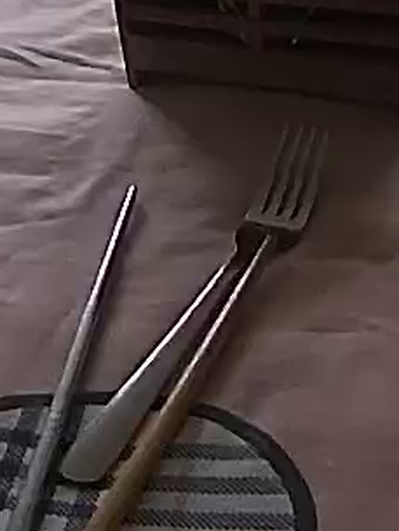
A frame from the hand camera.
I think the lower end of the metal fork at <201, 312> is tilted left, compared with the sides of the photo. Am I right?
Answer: yes
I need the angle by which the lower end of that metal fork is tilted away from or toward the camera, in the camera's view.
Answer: toward the camera by 43 degrees
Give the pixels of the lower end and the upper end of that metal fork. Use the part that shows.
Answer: <66, 482> and <329, 135>
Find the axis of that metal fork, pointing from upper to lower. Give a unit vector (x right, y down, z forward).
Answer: x=-0.45, y=0.59, z=-0.68
